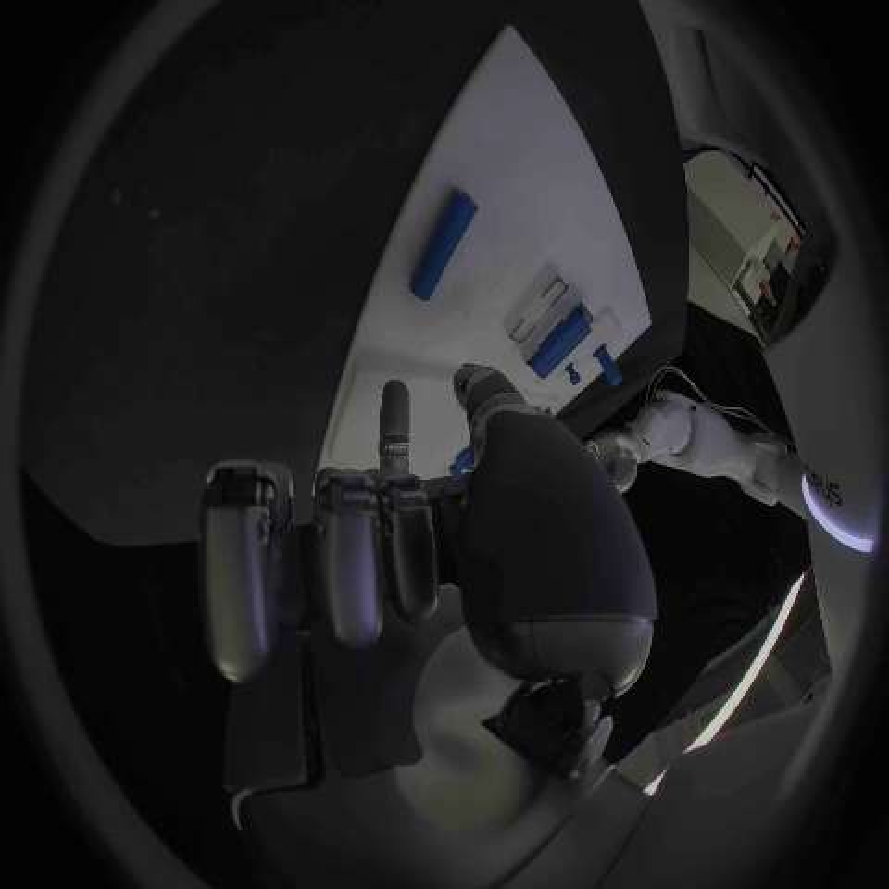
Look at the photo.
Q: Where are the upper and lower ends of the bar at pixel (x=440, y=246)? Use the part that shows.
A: (x=467, y=196) and (x=415, y=296)
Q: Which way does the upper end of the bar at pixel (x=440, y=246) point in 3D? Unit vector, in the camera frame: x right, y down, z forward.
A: (0.53, -0.49, -0.69)
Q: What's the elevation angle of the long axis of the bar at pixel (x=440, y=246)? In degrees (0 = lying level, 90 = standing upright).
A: 1°
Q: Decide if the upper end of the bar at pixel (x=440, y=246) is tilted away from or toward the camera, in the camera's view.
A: toward the camera
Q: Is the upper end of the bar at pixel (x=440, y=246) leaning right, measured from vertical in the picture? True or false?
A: true
